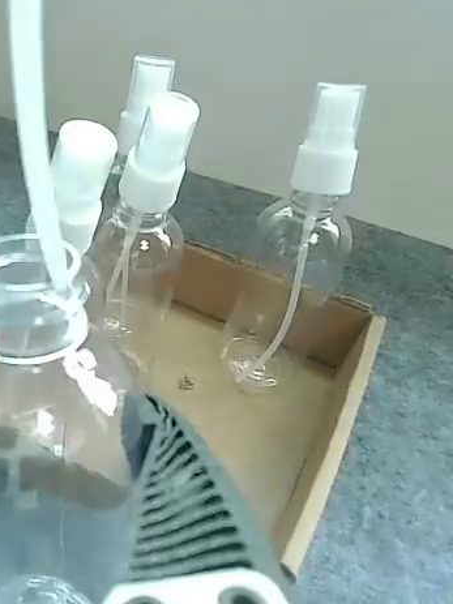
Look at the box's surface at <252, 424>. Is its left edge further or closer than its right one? Closer
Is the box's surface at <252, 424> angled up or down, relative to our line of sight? Up
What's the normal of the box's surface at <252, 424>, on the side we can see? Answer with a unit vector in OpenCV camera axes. (0.21, -0.77, -0.61)
